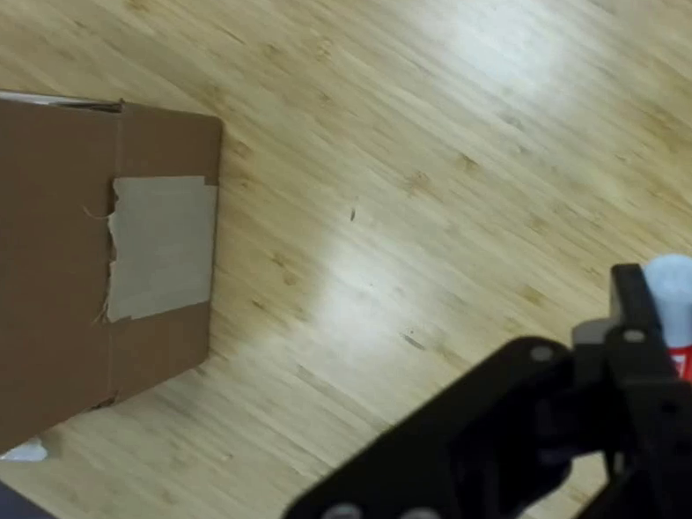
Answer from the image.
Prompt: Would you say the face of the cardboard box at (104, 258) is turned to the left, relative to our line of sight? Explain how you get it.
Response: Normal (right, down, forward): (0.94, 0.08, -0.32)
Result: No.

